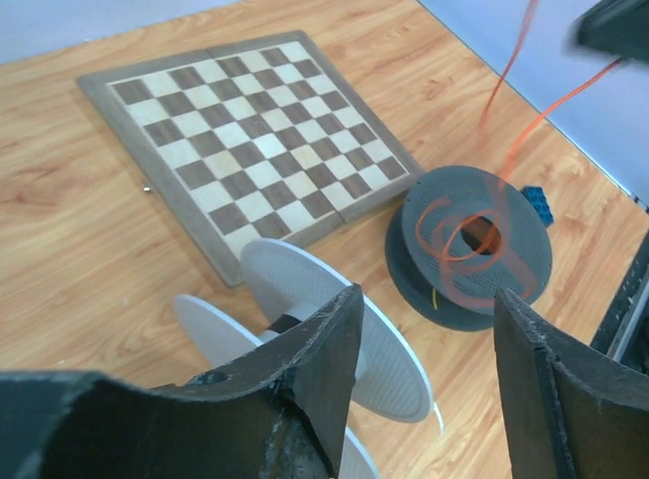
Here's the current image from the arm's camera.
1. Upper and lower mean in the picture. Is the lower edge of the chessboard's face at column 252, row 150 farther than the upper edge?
No.
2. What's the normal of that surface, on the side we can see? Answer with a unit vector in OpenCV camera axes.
[0.18, -0.46, -0.87]
